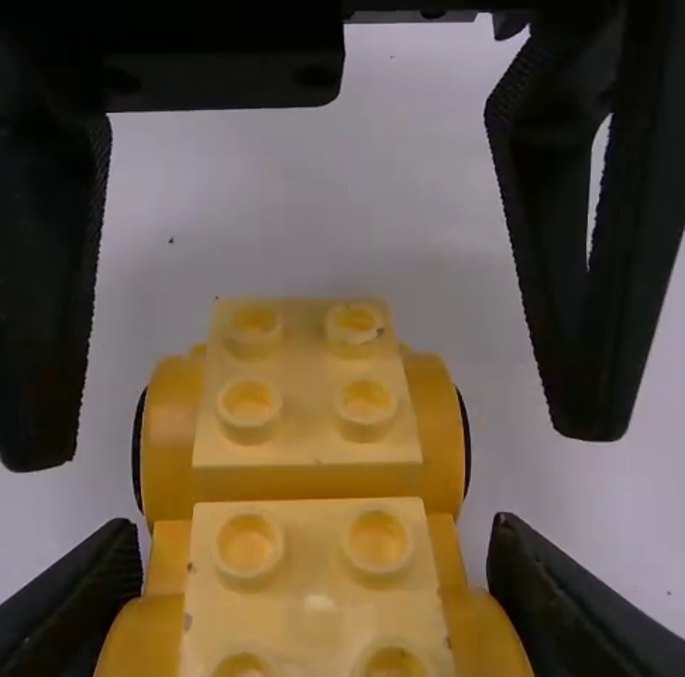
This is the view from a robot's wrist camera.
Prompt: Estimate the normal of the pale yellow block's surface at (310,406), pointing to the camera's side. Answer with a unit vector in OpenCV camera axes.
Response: [0.07, -0.66, -0.75]

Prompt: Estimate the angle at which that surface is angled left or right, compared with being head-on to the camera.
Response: Right by 2°

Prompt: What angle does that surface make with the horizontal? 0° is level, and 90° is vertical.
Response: 1°

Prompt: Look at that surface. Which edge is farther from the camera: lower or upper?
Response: Upper

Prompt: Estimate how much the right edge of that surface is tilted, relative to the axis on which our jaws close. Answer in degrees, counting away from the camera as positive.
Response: 2

